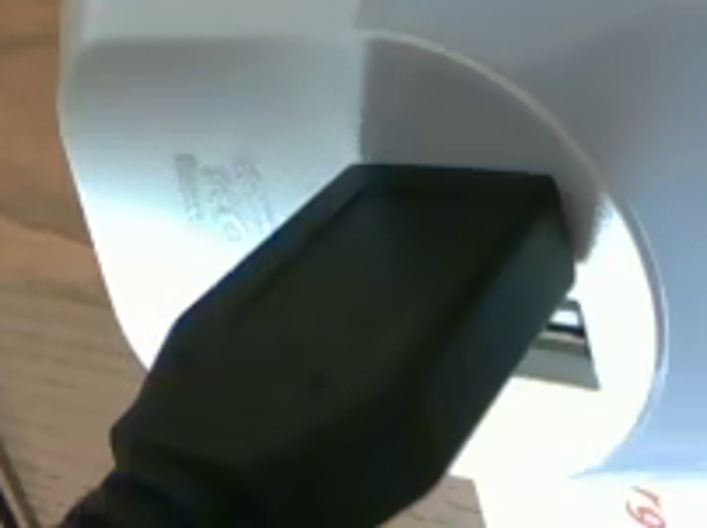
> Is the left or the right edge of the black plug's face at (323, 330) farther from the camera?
left
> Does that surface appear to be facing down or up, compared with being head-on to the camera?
up
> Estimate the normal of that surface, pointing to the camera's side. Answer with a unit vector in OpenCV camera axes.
[-0.17, -0.85, -0.49]
